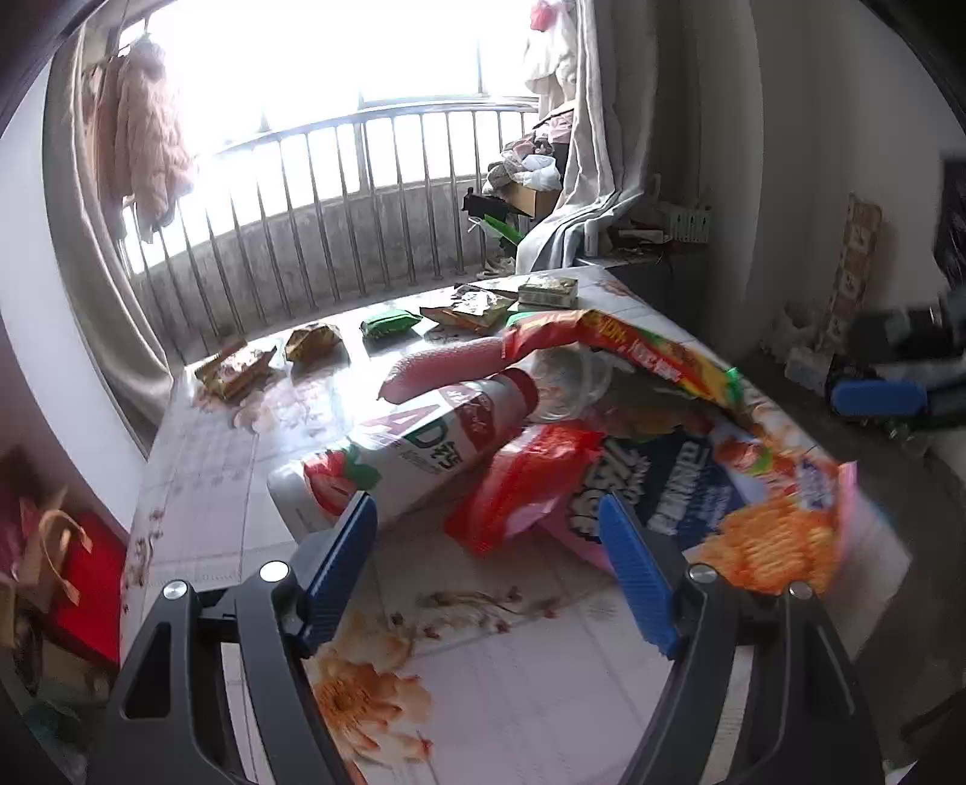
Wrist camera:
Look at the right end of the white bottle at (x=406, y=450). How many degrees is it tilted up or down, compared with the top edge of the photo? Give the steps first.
Ends: right (x=535, y=387); left (x=278, y=512)
Result: Up by 26 deg
